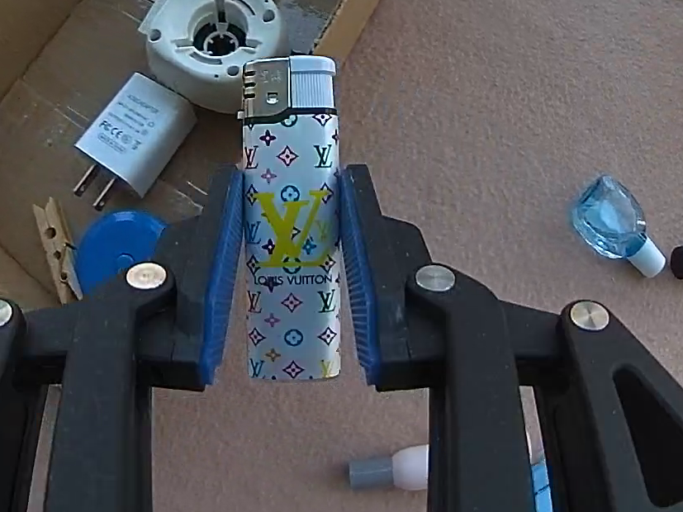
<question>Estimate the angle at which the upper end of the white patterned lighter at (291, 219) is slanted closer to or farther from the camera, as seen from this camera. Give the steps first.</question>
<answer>Ends: upper (284, 56); lower (298, 380)
Axis, lower to upper (right, down, forward): (-0.04, -0.98, -0.19)
Result: Closer by 7 degrees</answer>
